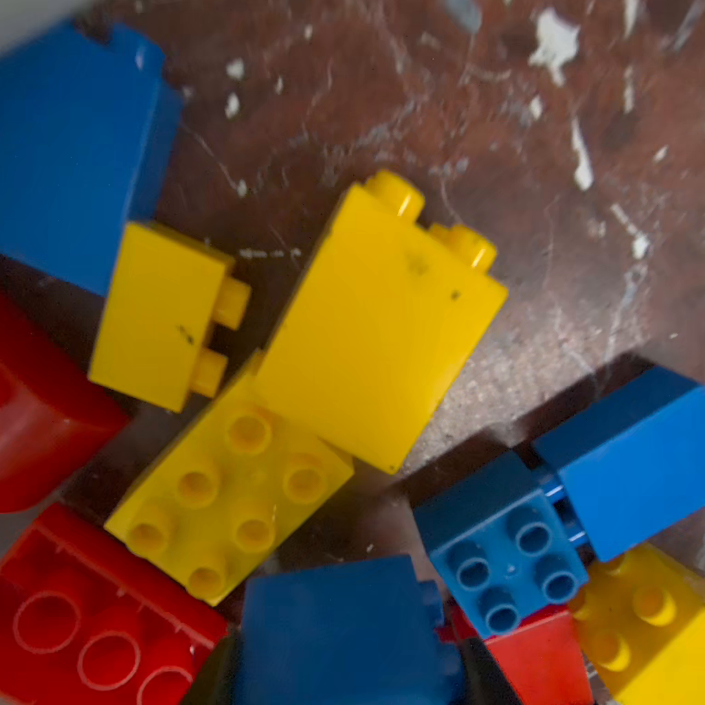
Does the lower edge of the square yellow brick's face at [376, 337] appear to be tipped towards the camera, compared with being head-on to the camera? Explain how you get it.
Normal (right, down, forward): [0.07, 0.26, -0.96]
Result: Nope
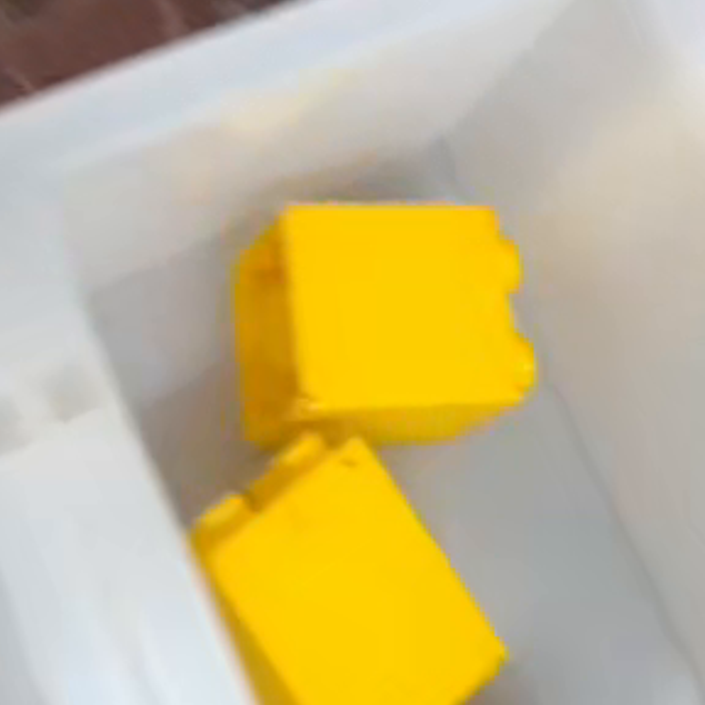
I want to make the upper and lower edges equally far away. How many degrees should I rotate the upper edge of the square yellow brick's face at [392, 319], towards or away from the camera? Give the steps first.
Normal (right, down, forward): [0.36, -0.24, -0.90]
Result: Turn it 16 degrees towards the camera
